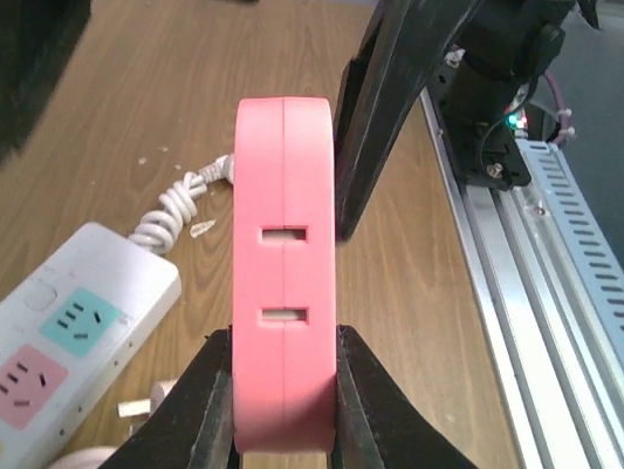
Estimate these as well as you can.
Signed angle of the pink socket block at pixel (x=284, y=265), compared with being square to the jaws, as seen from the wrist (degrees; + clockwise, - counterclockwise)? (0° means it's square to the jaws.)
0
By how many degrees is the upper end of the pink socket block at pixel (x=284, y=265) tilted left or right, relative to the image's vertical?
0°.
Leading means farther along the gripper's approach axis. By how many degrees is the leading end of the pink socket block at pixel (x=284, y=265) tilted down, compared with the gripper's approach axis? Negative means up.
-57
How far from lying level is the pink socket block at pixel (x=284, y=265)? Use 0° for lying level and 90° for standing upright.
35°.
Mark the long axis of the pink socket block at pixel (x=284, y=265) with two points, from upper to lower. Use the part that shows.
(x=282, y=97) and (x=285, y=452)
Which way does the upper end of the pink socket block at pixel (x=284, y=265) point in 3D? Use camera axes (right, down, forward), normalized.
(-0.01, -1.00, 0.03)
